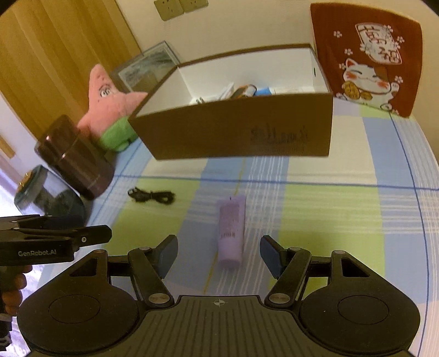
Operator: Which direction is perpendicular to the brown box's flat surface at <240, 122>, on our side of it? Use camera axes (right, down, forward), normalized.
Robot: [-0.22, 0.81, -0.54]
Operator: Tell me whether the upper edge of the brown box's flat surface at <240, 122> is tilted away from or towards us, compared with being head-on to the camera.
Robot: towards us
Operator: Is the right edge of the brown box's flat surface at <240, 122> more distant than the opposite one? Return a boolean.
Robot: false
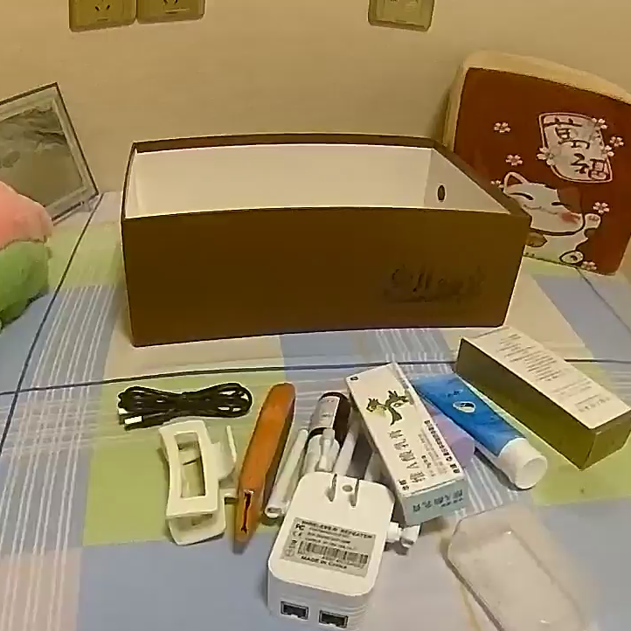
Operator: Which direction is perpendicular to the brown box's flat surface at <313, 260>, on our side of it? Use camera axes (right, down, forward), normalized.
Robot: [0.20, 0.53, -0.83]
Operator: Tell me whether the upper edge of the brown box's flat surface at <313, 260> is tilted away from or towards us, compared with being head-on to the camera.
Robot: towards us
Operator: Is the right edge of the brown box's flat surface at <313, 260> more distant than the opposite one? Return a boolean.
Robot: true
